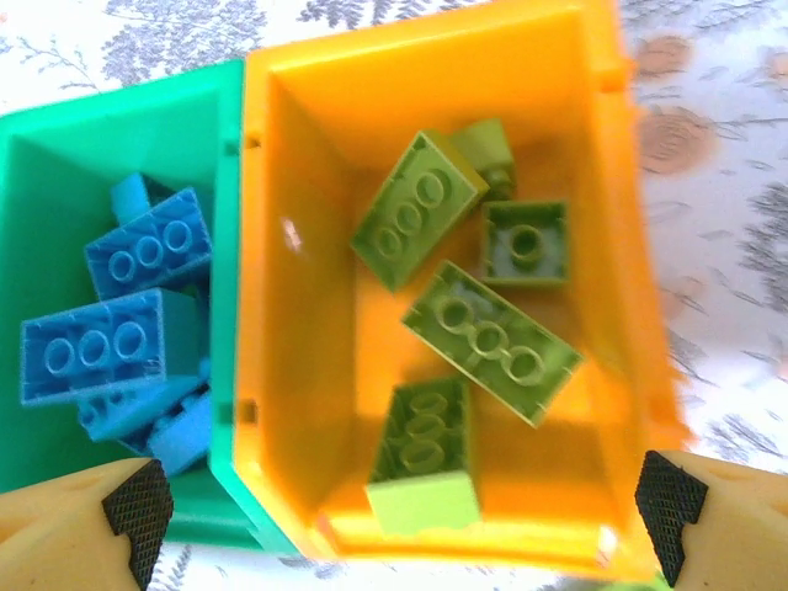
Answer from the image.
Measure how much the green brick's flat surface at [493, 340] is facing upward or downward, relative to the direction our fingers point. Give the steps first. Normal (right, down, forward): x=-0.29, y=-0.15, z=-0.94
Fingers: x=0.00, y=-0.42, z=0.91
Result: up by 35 deg
